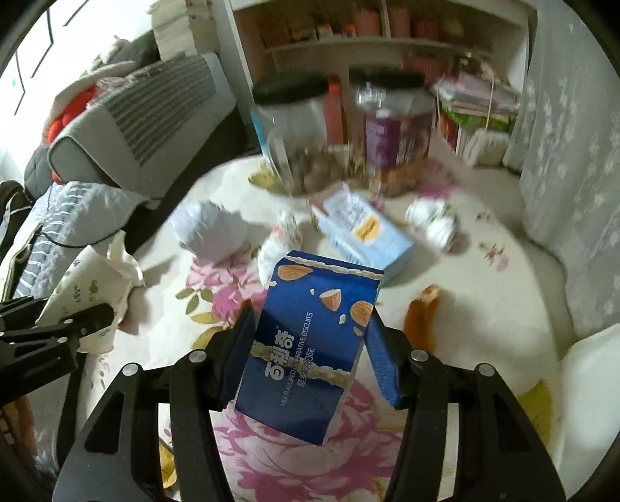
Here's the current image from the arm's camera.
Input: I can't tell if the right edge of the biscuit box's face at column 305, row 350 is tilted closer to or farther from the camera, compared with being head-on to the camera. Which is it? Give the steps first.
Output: Normal (right, down, forward): (-0.25, -0.33, -0.91)
Result: closer to the camera
